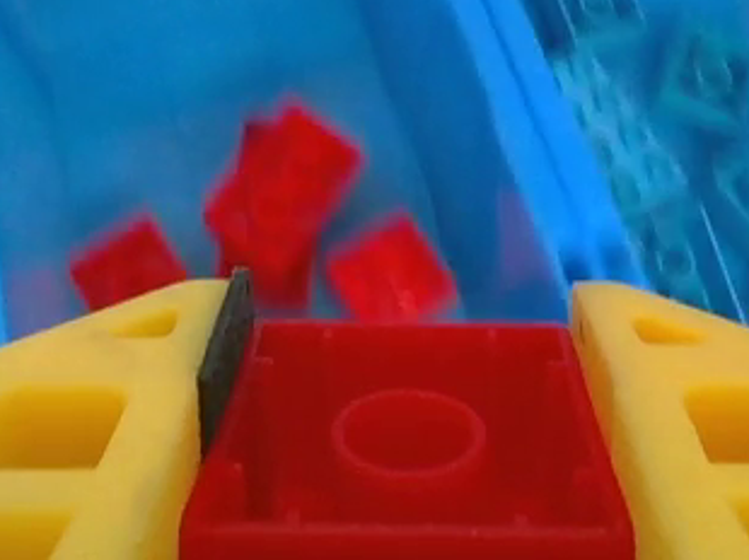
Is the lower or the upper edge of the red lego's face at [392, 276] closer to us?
the lower edge
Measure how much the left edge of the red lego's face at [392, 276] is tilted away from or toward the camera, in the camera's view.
1° toward the camera
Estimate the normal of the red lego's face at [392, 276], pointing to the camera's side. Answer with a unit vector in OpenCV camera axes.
[0.00, -0.28, -0.96]
